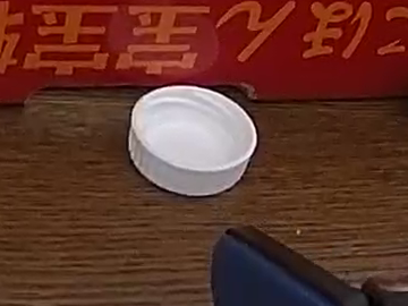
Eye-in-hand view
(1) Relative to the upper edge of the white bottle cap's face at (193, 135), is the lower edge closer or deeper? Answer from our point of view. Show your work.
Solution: Normal (right, down, forward): [0.25, -0.66, -0.70]
Result: closer
